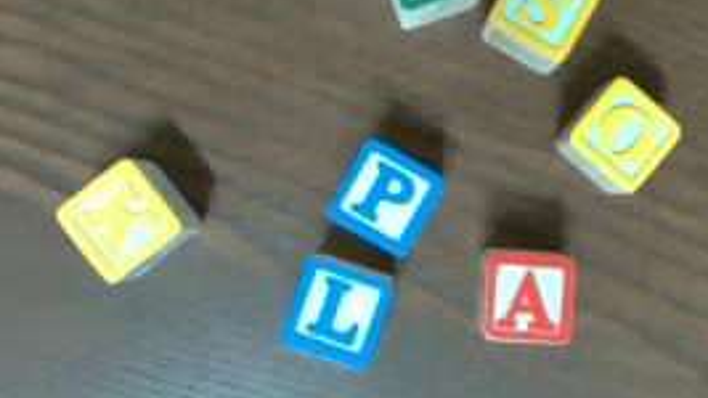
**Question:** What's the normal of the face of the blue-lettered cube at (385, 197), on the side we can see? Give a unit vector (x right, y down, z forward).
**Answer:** (-0.06, 0.00, -1.00)

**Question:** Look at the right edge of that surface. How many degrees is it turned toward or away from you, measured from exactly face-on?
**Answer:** Toward by 1°.

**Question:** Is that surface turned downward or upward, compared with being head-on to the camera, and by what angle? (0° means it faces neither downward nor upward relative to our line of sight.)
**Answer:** 0°.

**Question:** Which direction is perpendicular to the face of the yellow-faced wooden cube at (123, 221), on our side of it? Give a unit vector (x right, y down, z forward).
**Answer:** (-0.04, -0.01, -1.00)

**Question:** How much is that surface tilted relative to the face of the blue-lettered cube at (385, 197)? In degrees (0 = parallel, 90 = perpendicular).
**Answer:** 1°.

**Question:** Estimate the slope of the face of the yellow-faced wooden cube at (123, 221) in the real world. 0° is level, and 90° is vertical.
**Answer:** 0°.

